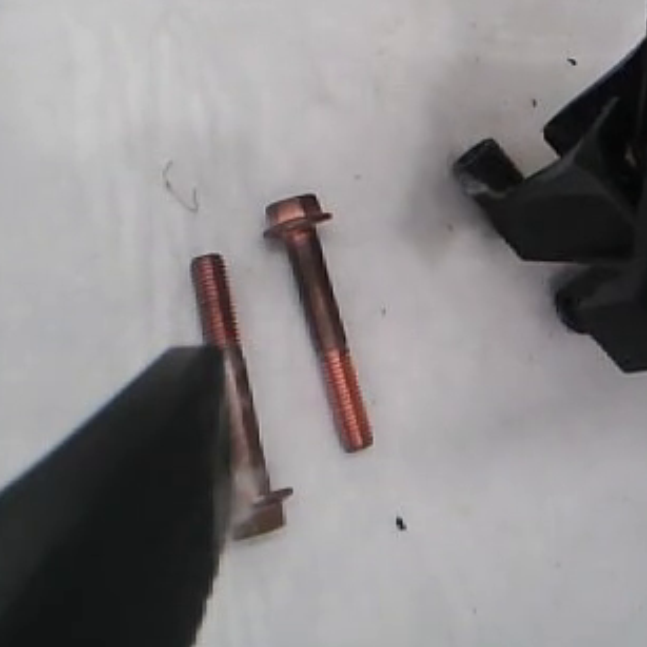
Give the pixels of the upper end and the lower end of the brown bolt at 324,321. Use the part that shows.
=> 288,198 and 360,450
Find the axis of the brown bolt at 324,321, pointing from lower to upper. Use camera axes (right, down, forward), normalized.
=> (-0.29, -0.96, 0.00)
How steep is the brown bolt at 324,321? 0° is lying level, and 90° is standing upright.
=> 2°
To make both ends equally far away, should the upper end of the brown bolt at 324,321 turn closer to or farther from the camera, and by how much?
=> 0°
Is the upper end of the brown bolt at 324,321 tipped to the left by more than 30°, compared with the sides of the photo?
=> no
